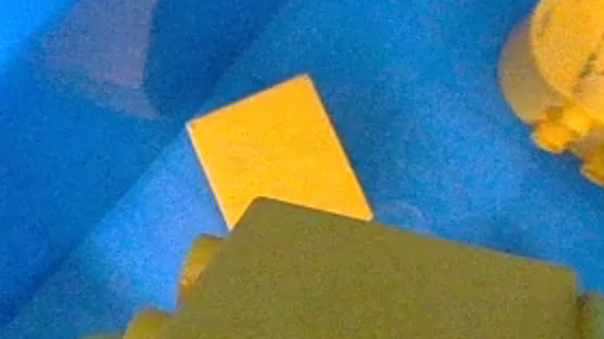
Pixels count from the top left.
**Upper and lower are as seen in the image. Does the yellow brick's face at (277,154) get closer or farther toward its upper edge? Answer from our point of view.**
Farther

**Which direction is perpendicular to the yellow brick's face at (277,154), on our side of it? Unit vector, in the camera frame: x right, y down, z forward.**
x=0.02, y=-0.15, z=-0.99

